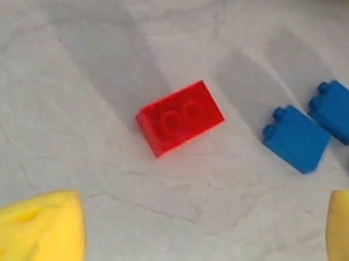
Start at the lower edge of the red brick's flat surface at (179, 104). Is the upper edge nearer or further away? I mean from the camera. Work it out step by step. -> Normal (right, down, forward): x=0.26, y=-0.23, z=-0.94
Result: Further away
